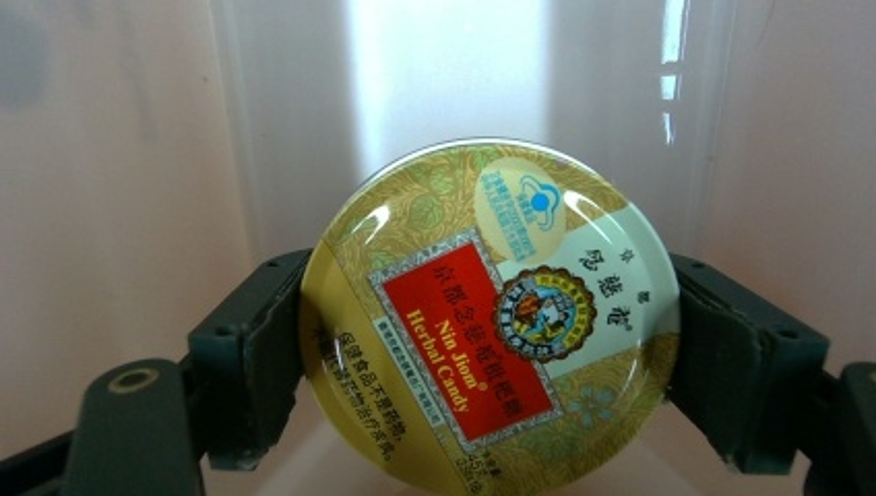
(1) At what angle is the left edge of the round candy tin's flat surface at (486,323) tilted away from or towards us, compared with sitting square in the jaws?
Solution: 3 deg away.
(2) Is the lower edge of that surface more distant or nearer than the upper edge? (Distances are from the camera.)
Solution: More distant.
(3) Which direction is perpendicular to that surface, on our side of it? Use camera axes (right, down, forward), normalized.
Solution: (-0.04, 0.21, -0.98)
